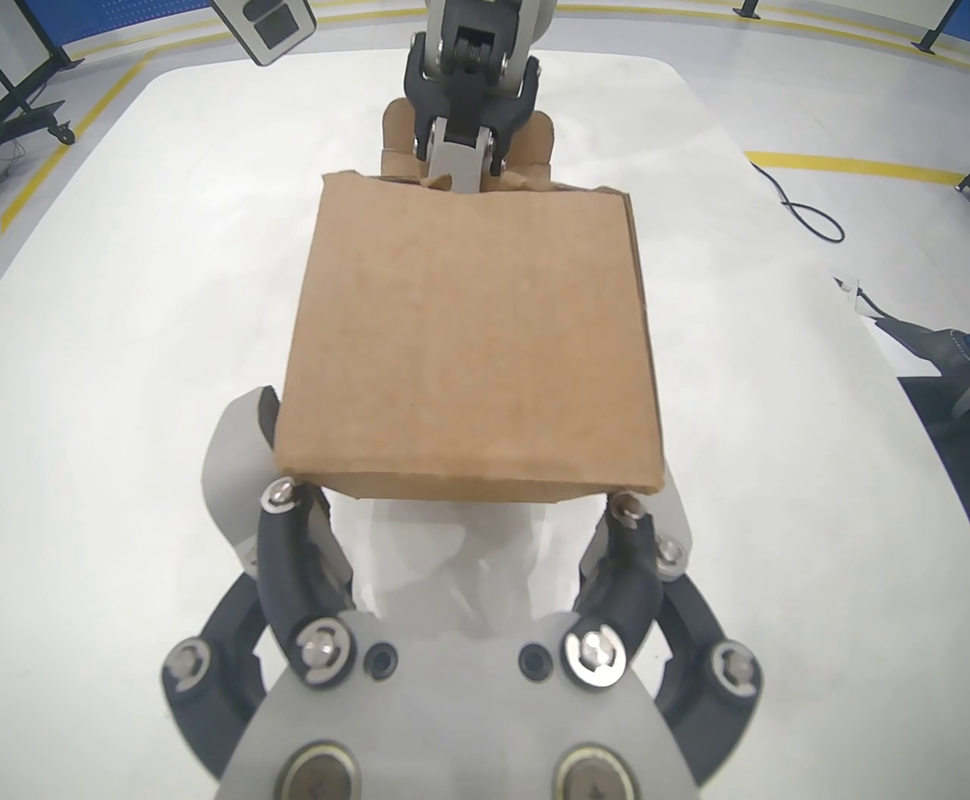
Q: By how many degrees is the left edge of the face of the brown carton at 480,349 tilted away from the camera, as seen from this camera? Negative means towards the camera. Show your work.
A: Normal (right, down, forward): (0.09, -0.25, -0.96)
Result: -4
